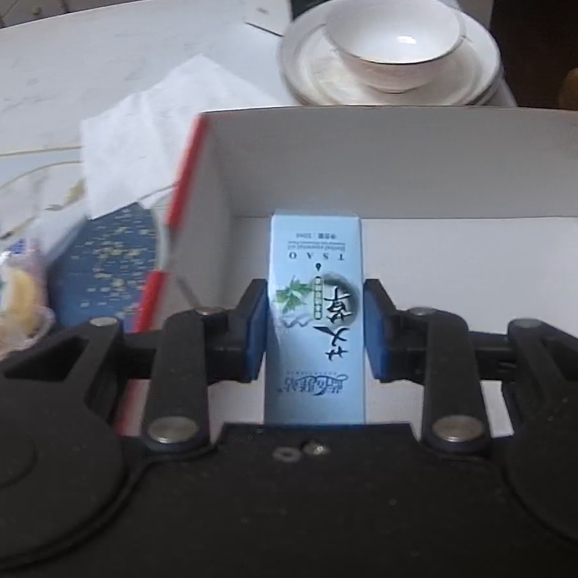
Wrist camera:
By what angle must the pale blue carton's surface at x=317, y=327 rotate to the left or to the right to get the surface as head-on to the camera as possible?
Turn it 4° to the left
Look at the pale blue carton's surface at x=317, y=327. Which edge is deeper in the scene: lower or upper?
The upper edge
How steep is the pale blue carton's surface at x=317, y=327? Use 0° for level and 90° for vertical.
14°
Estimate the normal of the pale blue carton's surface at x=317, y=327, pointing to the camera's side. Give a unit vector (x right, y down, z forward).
x=0.01, y=-0.28, z=-0.96
